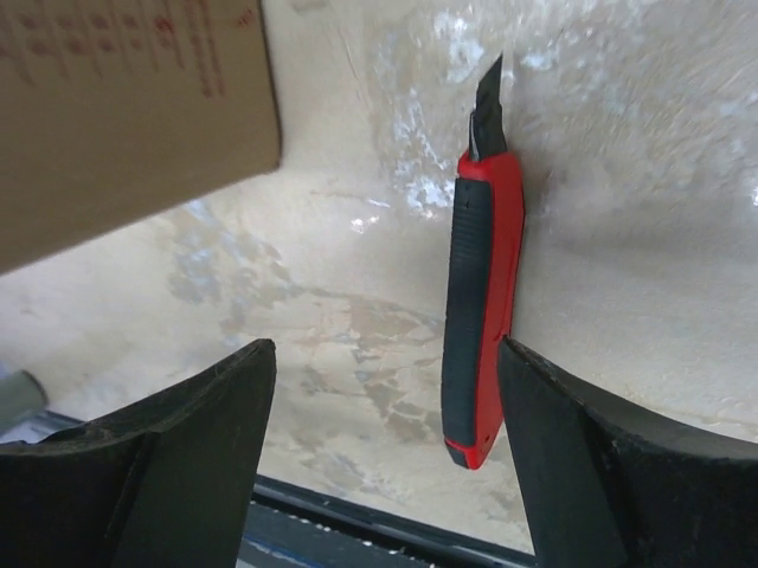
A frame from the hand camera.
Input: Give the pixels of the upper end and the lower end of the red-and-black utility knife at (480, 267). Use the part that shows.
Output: (495, 56) and (465, 468)
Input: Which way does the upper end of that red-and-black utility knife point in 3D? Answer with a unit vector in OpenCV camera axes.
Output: (-0.01, -0.93, -0.36)
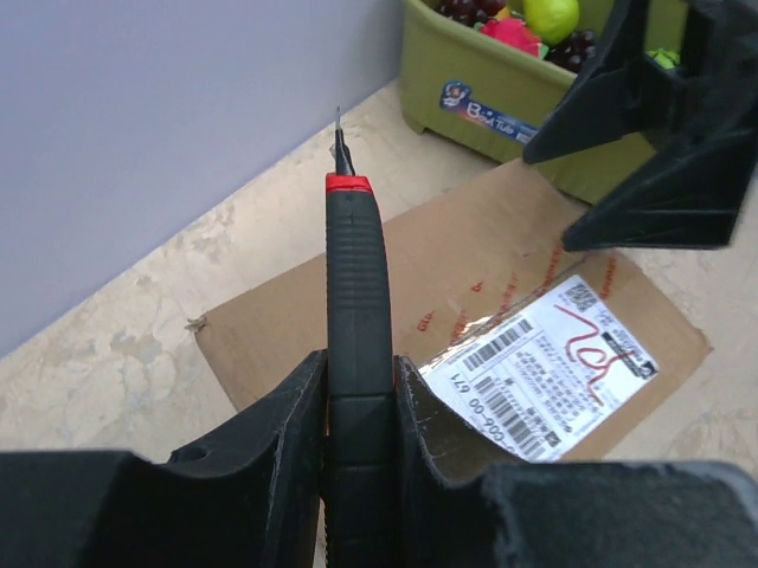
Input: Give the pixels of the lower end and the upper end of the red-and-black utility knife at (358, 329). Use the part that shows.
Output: (366, 567) and (351, 109)
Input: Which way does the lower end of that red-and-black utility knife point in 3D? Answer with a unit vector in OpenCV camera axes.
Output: (0.05, 0.95, -0.31)
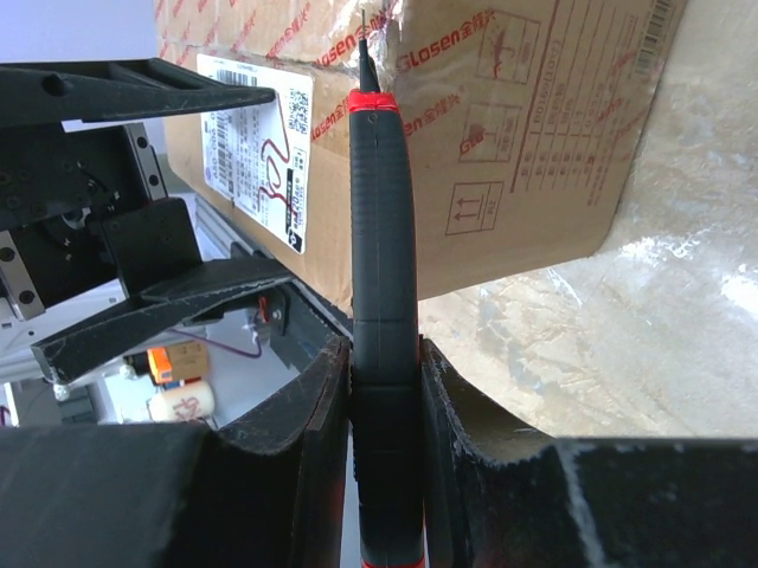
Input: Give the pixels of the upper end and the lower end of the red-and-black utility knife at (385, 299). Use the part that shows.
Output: (379, 35) and (392, 567)
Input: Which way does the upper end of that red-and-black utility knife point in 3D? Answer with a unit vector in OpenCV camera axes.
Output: (-0.02, -1.00, 0.06)
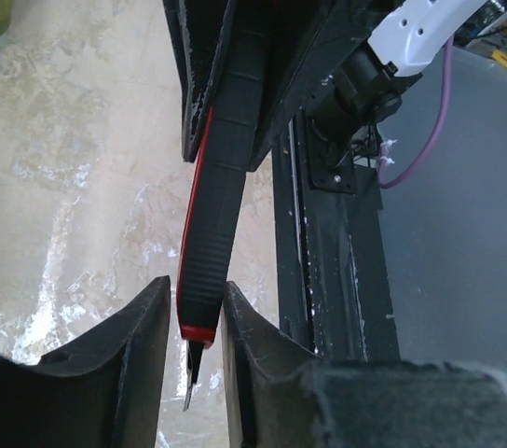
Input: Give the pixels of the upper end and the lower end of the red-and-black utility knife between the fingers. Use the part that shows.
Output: (253, 0) and (180, 409)
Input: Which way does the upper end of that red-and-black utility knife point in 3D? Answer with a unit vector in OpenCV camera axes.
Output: (0.17, -0.98, 0.03)
